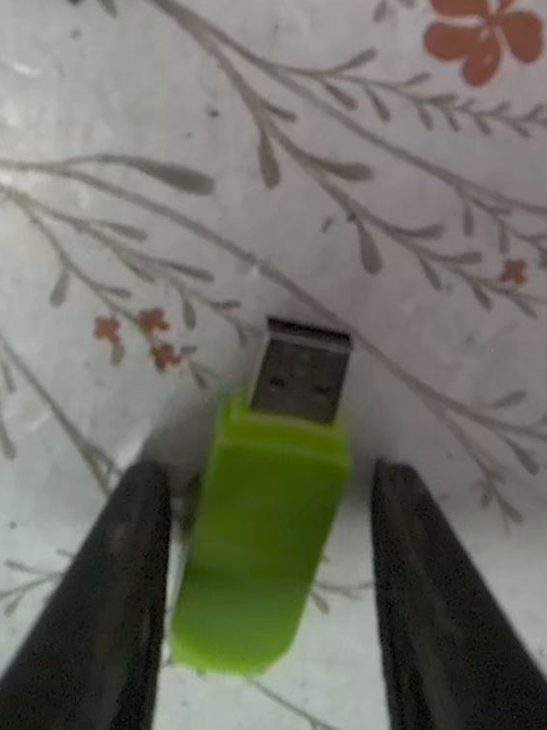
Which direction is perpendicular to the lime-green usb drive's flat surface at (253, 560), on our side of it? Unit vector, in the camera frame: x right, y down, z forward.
(0.04, 0.59, -0.81)
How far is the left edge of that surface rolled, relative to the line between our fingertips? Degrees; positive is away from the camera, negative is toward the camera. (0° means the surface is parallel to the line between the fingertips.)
-2
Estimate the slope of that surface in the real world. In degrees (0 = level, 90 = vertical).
2 deg
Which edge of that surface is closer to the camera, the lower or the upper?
the upper edge
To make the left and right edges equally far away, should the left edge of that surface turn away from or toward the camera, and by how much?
turn it 1 deg away from the camera
